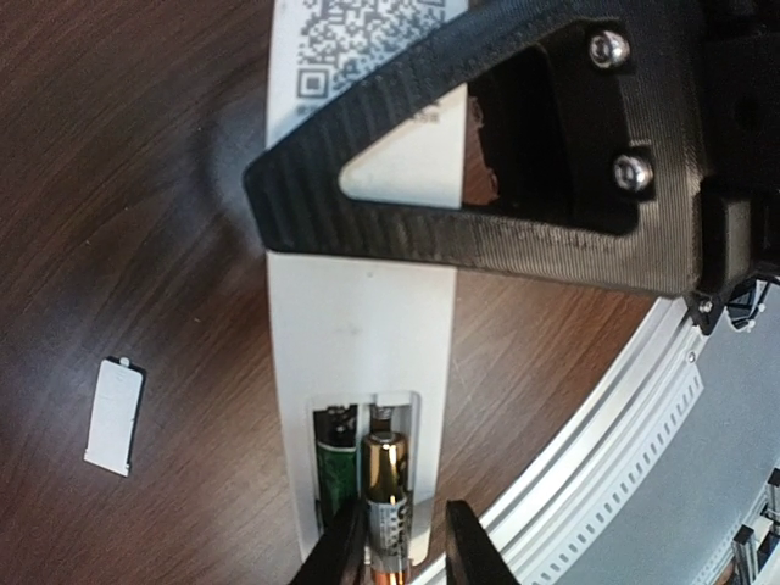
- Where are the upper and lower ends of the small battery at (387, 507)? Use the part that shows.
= (384, 430) and (390, 584)
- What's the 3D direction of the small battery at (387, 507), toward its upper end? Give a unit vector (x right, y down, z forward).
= (-0.02, -0.99, -0.16)
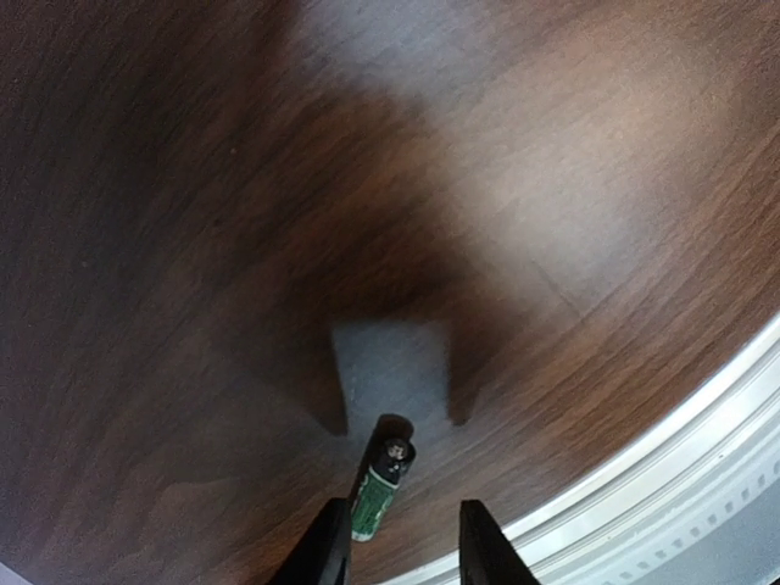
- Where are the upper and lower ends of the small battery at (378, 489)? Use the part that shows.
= (401, 438) and (354, 540)
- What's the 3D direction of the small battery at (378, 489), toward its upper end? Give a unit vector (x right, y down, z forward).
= (0.32, -0.89, -0.32)
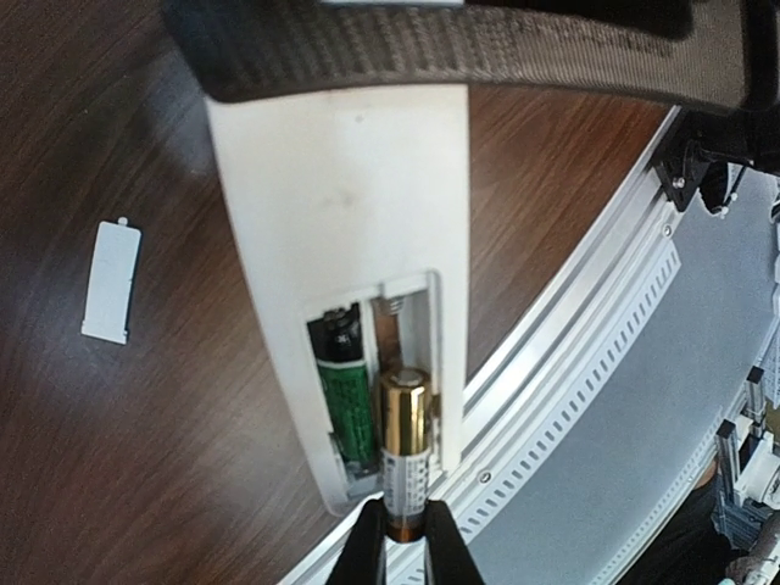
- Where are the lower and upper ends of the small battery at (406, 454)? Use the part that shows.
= (409, 541) and (403, 367)
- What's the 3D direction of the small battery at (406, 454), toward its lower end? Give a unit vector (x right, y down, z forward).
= (0.04, 0.96, 0.28)
